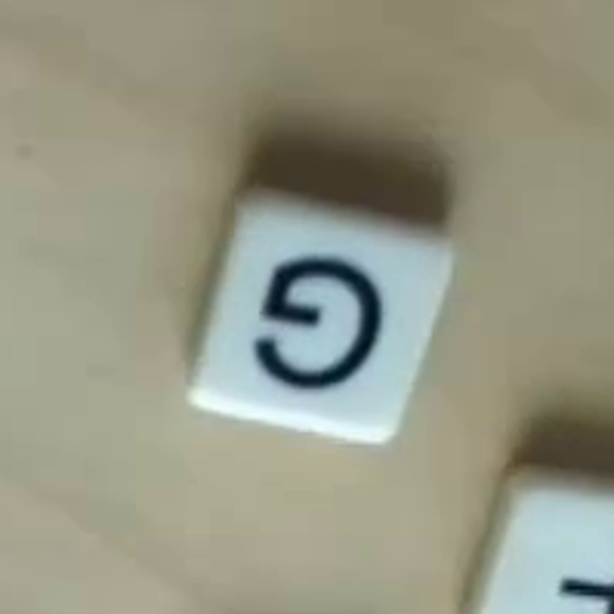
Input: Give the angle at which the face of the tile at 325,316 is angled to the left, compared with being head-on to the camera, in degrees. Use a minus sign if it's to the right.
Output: -9
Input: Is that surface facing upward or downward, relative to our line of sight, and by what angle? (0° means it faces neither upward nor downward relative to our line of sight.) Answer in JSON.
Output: {"direction": "down", "degrees": 19}
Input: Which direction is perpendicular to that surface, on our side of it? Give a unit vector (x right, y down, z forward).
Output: x=0.15, y=0.33, z=-0.93
